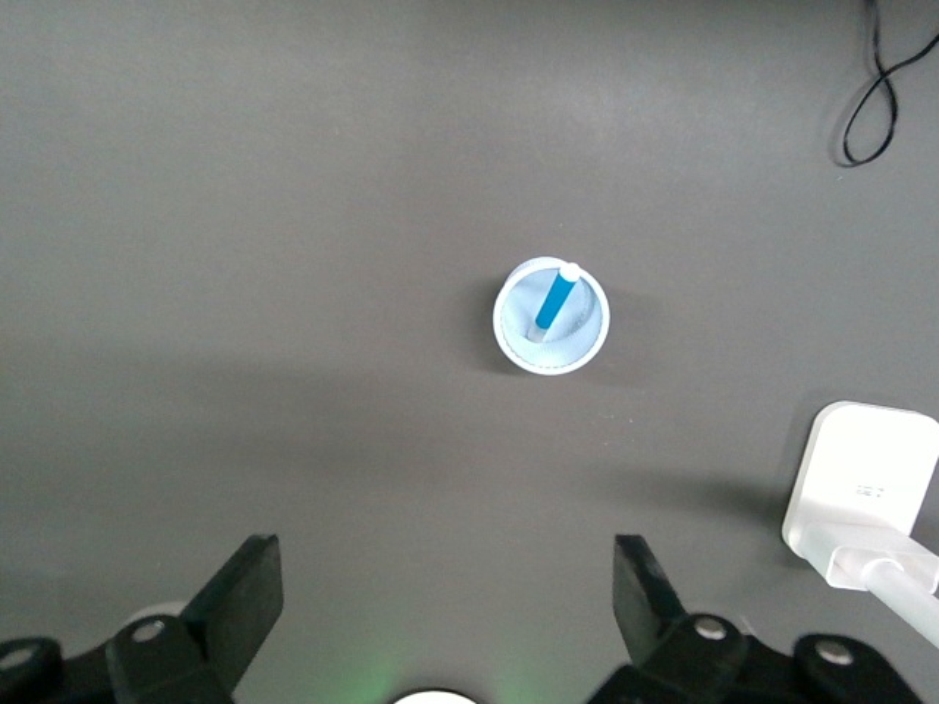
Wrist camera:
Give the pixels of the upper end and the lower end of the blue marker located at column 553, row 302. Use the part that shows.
column 575, row 263 and column 532, row 341
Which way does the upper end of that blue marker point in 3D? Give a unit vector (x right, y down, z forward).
(0.18, -0.50, -0.85)
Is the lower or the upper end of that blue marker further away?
Lower.
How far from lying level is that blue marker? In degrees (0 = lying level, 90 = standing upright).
45 degrees.
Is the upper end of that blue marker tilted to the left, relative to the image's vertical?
Nope.
